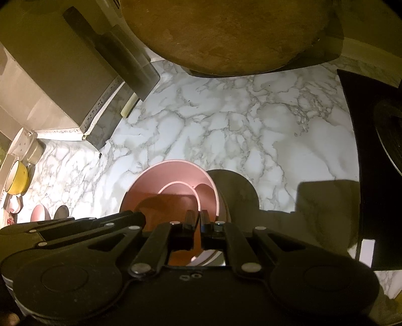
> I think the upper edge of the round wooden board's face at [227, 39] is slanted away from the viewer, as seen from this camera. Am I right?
No
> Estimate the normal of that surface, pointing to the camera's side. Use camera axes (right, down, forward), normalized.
[-0.04, 0.89, -0.46]
